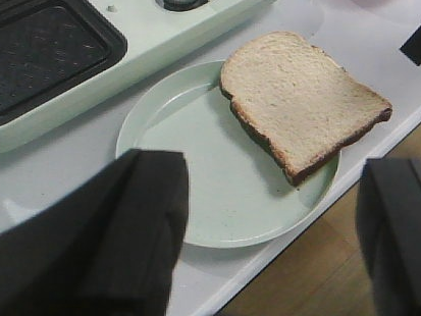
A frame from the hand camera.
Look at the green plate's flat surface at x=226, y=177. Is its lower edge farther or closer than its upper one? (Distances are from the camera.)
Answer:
closer
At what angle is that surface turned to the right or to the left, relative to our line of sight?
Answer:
2 deg left
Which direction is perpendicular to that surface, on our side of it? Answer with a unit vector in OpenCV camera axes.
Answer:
(-0.05, -0.56, -0.83)
